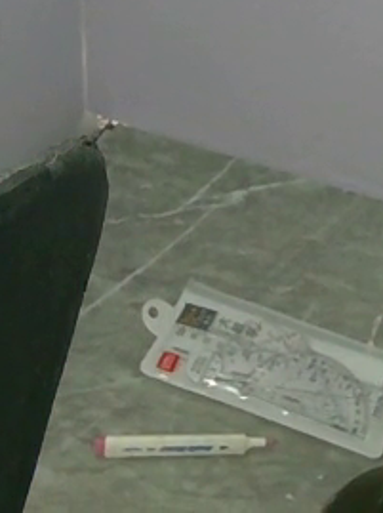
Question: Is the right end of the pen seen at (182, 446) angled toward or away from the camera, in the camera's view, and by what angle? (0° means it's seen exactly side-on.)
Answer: toward by 2 deg

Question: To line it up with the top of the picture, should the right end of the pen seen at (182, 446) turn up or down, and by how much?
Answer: turn it down by 1 deg

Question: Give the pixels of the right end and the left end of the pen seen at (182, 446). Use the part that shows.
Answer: (267, 443) and (94, 448)

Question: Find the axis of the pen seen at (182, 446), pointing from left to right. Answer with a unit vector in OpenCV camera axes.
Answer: [1.00, 0.03, -0.04]

